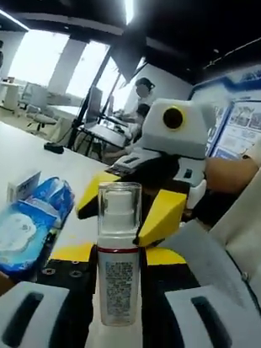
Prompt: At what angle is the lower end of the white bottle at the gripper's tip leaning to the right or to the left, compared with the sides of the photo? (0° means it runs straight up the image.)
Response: 0°

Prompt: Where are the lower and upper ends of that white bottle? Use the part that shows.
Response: x=119, y=325 and x=119, y=183

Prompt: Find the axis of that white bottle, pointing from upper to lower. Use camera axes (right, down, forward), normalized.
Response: [0.02, 0.96, -0.28]

